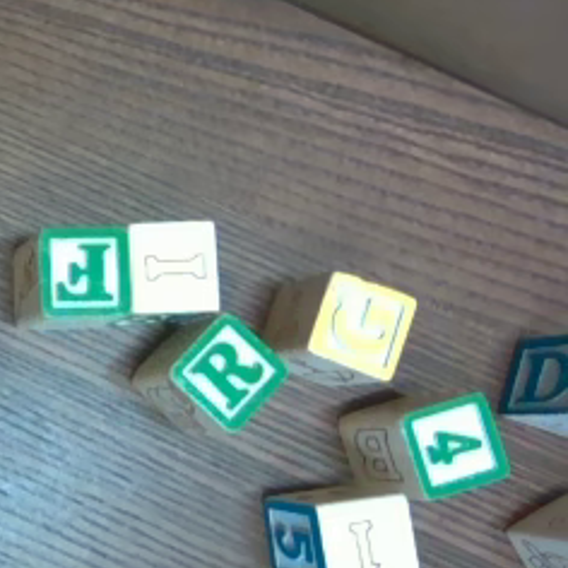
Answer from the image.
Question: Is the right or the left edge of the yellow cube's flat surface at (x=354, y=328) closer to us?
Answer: left

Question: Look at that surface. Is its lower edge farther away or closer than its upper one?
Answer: closer

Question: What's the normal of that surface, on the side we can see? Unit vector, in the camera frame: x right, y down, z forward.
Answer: x=0.54, y=-0.17, z=-0.82

